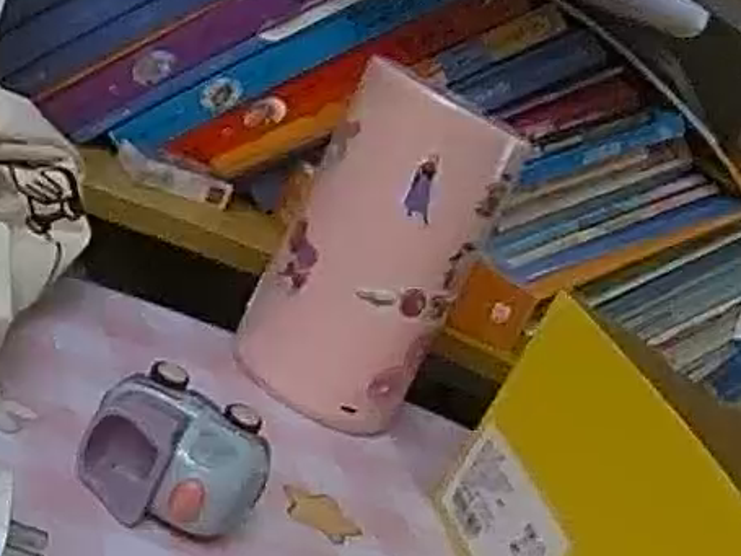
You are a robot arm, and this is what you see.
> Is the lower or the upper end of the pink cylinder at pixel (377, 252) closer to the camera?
The upper end.
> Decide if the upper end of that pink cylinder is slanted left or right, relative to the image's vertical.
Right.
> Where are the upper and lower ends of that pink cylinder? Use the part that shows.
(453, 95) and (296, 409)
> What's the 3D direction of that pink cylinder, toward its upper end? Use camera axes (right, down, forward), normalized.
(0.46, -0.86, -0.23)
